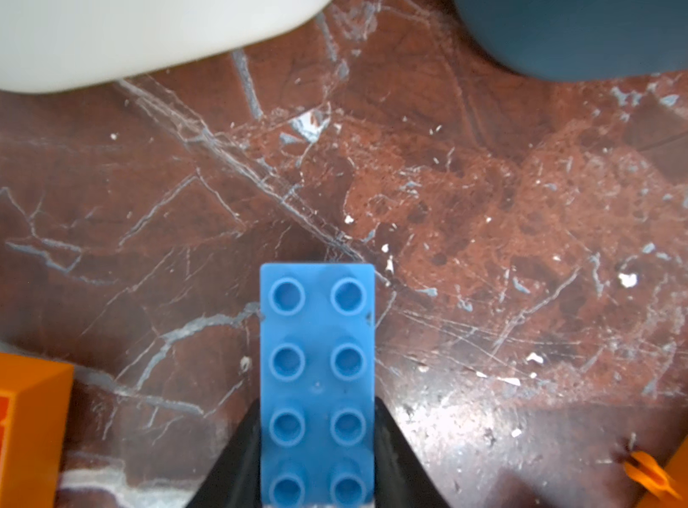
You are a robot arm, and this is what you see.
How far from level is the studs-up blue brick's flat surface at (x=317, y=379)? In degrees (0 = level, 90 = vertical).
3°
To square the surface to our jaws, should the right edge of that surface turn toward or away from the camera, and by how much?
turn it away from the camera by 1°
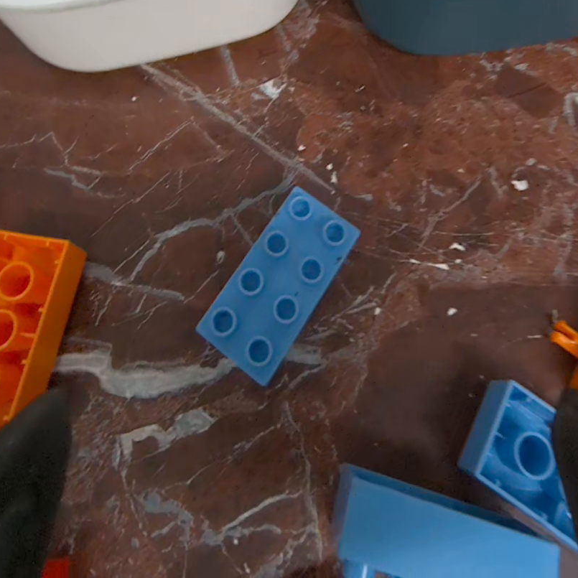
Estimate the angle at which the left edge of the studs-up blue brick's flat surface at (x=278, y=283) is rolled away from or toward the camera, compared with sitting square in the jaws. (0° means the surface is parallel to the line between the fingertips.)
toward by 2°
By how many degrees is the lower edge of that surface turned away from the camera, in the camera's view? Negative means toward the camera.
-10
